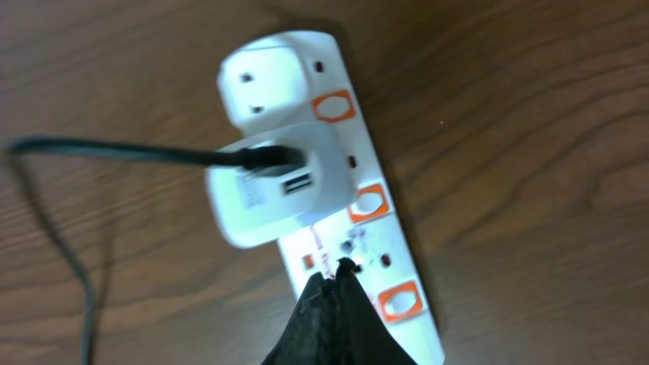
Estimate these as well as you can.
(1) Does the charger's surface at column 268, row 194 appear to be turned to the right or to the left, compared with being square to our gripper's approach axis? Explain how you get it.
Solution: Normal (right, down, forward): x=-0.20, y=-0.02, z=-0.98
Fingers: x=0.00, y=-0.42, z=0.91
Result: To the left
